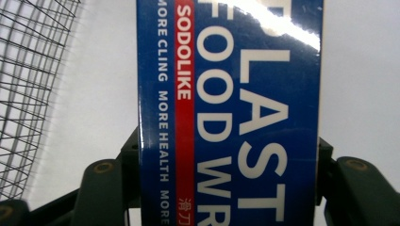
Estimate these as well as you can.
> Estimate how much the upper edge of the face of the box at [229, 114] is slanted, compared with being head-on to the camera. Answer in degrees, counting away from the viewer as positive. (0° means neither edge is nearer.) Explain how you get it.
Normal (right, down, forward): [0.00, 0.08, -1.00]
Result: -5
